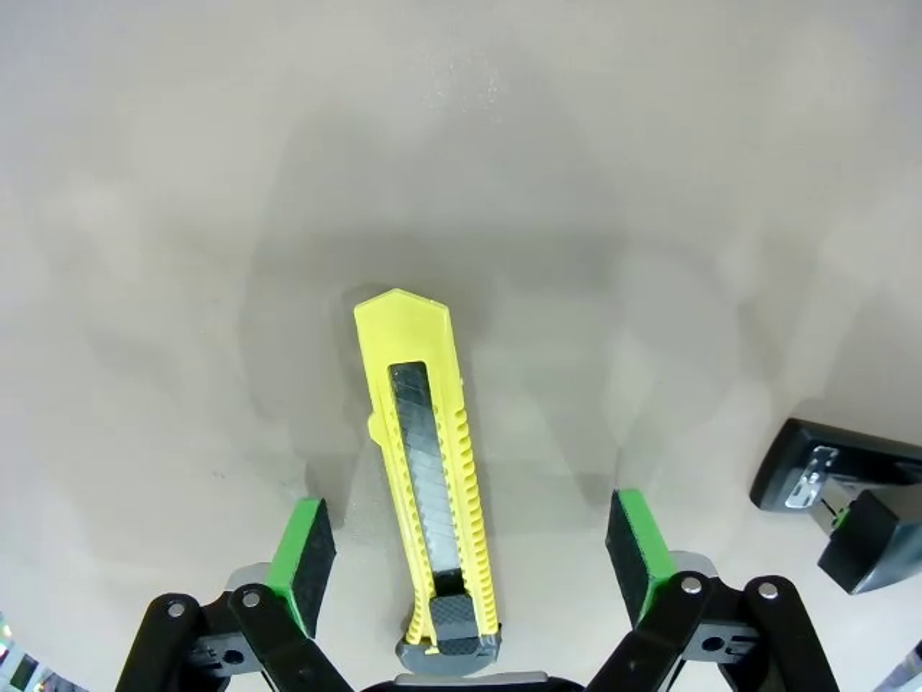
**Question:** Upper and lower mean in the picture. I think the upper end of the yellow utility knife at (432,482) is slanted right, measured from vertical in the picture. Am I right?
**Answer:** No

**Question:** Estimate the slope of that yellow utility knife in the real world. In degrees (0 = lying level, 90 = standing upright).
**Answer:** 2°

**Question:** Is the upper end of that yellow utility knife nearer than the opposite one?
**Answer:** Yes

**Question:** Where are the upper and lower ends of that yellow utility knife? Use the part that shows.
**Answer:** (398,289) and (470,673)

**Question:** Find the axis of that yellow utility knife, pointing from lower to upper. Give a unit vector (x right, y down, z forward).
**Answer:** x=-0.13, y=-0.94, z=-0.31

